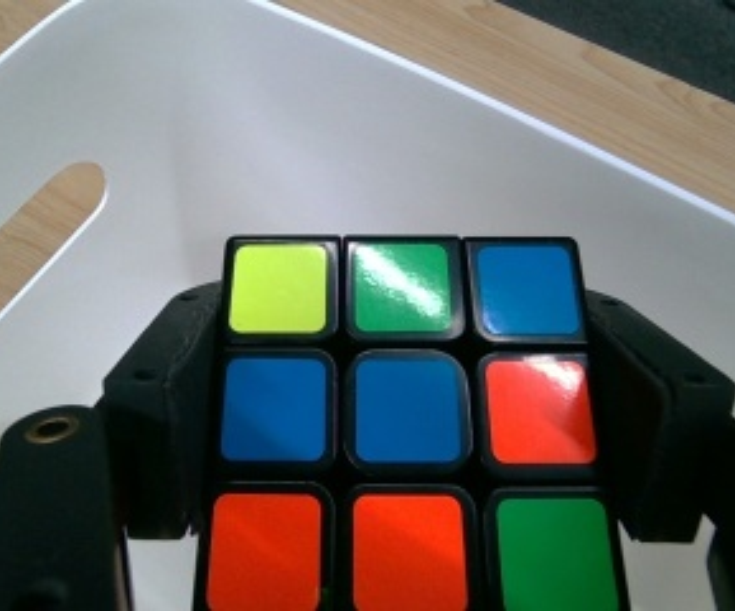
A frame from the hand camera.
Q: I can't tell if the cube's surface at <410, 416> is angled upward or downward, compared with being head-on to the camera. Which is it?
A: Up
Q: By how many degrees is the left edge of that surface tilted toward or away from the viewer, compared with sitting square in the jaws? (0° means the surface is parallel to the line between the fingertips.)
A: 1° away
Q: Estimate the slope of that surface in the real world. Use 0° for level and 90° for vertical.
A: 4°
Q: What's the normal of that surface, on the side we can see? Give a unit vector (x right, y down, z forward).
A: x=0.02, y=-0.38, z=-0.92
